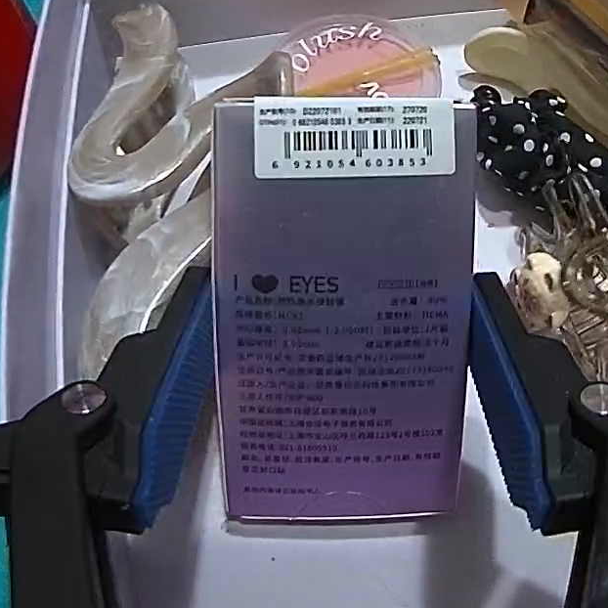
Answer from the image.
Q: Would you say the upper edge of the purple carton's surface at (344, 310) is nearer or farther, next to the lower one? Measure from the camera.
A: nearer
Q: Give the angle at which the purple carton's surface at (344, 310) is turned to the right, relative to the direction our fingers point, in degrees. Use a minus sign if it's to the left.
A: 1
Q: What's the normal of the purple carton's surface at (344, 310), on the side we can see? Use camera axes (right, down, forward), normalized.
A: [-0.03, 0.27, -0.96]
